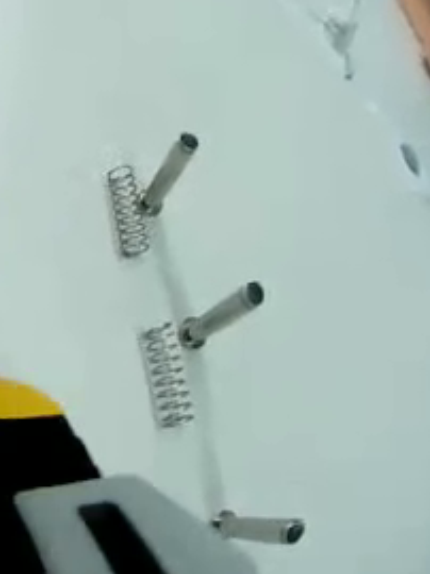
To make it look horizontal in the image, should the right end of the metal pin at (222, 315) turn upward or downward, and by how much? Turn it 33 degrees downward.
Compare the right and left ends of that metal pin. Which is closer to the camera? The right end.
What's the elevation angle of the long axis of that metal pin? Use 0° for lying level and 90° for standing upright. 90 degrees.
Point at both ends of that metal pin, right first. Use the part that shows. (261, 287) and (181, 340)
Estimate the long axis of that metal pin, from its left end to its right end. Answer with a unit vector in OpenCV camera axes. x=0.51, y=-0.36, z=-0.78
